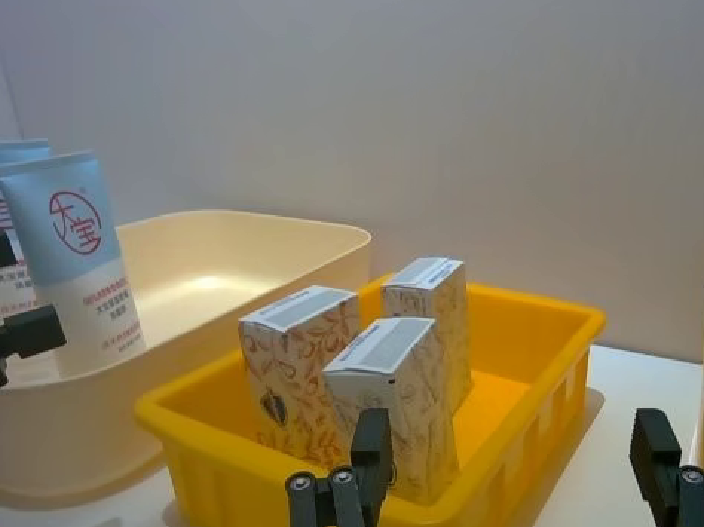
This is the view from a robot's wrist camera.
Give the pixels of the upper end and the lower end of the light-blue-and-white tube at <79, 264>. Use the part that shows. <42, 158> and <113, 362>
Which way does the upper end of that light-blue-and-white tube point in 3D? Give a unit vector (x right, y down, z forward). [-0.12, -0.93, -0.34]
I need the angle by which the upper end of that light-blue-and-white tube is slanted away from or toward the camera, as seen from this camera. Toward by 16 deg.
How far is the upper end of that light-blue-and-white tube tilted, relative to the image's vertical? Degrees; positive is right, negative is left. -19
